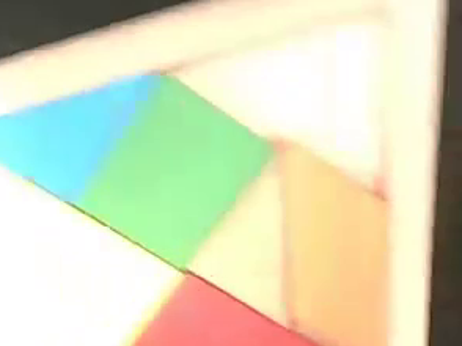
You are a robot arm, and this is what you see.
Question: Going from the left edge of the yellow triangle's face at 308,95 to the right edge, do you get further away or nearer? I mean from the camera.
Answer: Further away

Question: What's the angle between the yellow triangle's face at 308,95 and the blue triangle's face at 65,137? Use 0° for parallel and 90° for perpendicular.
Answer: 2°

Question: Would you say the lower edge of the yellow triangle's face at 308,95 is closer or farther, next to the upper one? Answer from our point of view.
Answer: Farther

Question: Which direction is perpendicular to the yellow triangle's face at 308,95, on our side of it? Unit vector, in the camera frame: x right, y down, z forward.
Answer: x=0.31, y=0.27, z=-0.91

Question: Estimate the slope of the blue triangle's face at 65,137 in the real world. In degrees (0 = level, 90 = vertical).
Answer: 2°

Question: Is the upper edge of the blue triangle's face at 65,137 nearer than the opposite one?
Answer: Yes

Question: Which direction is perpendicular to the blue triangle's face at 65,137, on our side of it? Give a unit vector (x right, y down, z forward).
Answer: x=0.30, y=0.24, z=-0.92

